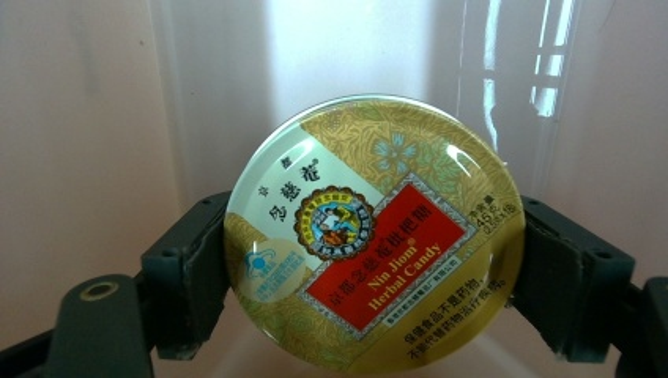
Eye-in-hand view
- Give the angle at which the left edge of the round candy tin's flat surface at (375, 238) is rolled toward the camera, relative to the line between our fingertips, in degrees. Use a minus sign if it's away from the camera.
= 0
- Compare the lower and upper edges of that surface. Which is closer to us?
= upper
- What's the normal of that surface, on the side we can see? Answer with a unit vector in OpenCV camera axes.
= x=0.00, y=0.24, z=-0.97
